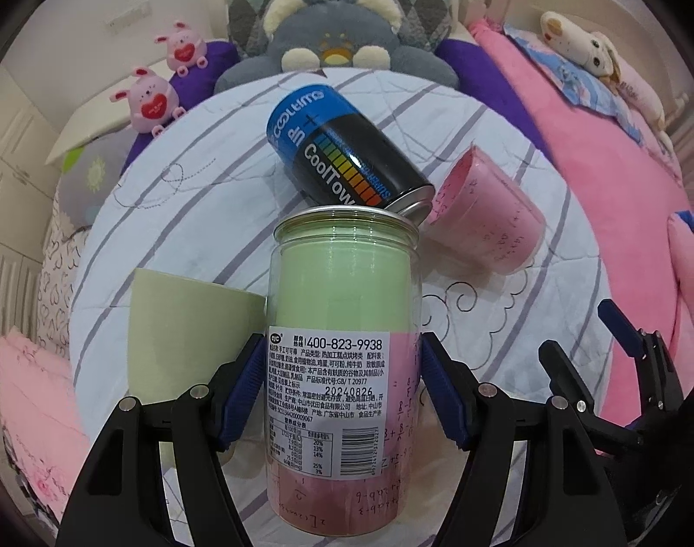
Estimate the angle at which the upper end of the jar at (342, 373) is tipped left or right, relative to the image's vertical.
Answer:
2 degrees right
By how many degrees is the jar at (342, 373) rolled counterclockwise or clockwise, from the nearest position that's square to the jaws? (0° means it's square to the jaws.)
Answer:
2 degrees clockwise
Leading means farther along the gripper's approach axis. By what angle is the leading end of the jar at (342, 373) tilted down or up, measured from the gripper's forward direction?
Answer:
60 degrees up
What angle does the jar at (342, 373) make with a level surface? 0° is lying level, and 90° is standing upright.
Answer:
2 degrees
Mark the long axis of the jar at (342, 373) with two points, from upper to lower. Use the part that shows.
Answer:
(348, 205) and (334, 536)
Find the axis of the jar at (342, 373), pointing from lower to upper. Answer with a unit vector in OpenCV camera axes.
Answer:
[0.03, -0.97, 0.23]
